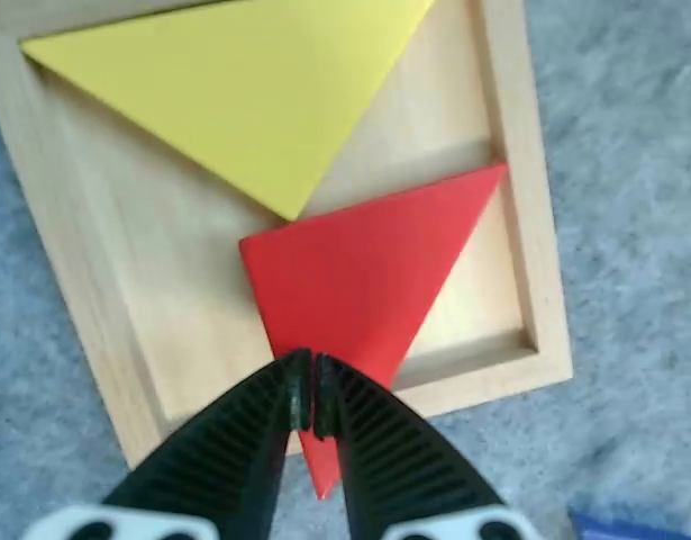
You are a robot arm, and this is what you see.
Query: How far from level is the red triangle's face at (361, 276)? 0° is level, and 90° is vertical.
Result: 1 degree
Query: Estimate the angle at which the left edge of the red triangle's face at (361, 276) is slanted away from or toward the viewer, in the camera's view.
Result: toward by 7 degrees
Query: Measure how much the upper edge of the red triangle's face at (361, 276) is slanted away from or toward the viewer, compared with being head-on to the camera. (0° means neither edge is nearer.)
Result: toward by 13 degrees
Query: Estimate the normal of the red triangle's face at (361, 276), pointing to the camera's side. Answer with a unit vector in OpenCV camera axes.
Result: (0.09, 0.21, -0.97)
